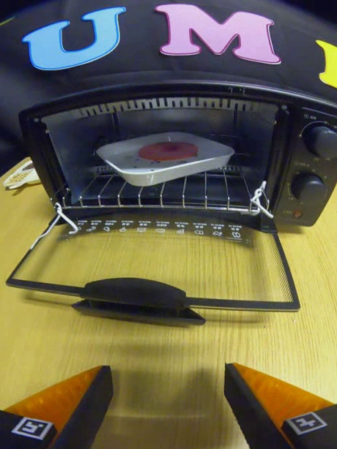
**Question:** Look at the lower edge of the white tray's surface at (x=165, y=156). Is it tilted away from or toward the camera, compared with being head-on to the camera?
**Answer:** toward

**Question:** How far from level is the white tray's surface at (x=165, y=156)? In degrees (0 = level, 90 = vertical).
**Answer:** 5 degrees

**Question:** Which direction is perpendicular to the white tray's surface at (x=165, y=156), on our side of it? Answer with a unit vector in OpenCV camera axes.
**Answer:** [-0.07, -0.72, -0.69]

